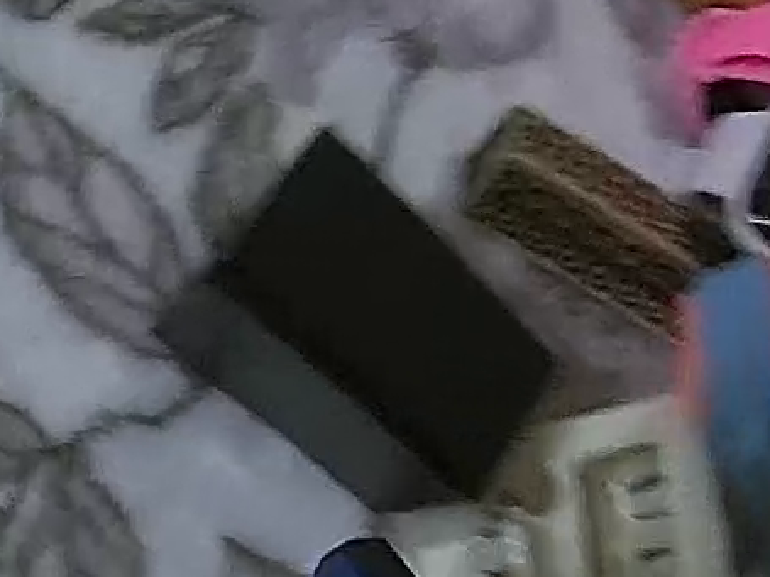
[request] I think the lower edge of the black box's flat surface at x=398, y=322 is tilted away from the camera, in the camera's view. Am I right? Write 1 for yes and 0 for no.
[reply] 0
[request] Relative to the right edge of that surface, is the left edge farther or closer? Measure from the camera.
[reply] closer
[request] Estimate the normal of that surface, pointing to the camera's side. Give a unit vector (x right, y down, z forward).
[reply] x=0.43, y=-0.20, z=-0.88
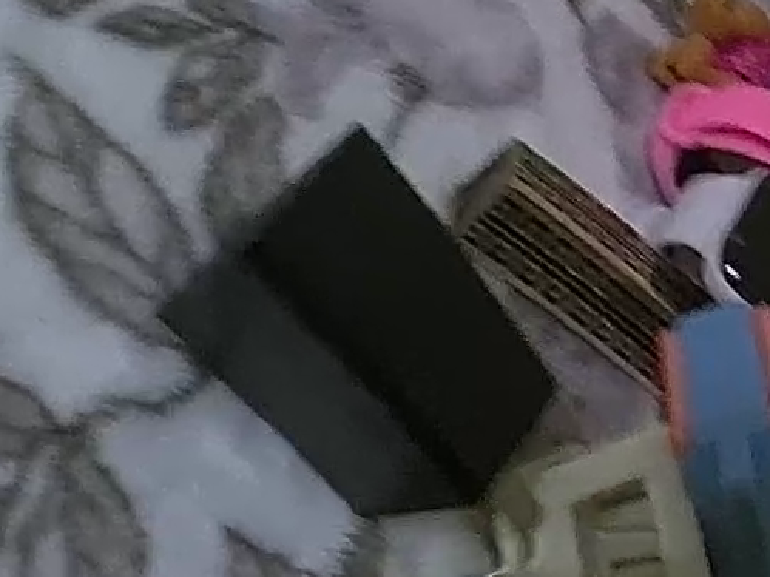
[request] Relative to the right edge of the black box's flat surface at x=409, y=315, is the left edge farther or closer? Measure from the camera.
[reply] closer
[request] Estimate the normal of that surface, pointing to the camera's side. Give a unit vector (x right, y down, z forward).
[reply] x=0.52, y=-0.22, z=-0.82
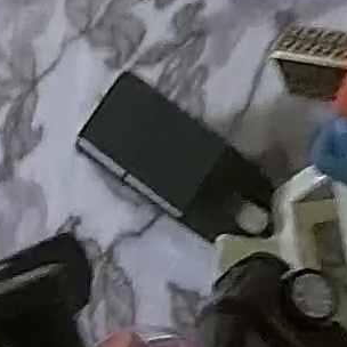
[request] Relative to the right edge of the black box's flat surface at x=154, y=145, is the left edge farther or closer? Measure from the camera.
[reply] farther
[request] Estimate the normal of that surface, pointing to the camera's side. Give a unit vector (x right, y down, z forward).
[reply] x=-0.48, y=-0.36, z=-0.80
